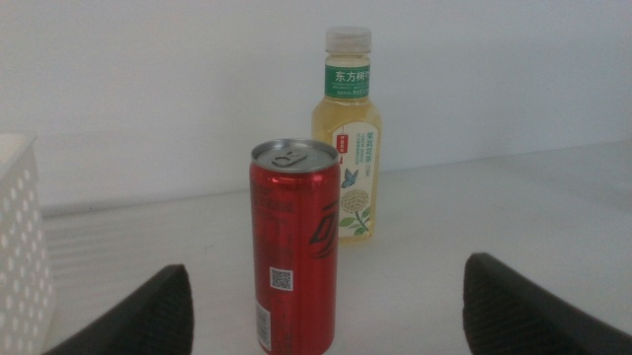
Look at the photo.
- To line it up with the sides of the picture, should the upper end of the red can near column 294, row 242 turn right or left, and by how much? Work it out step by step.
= Ends: upper column 290, row 139; lower column 299, row 354
Result: turn it 3 degrees right
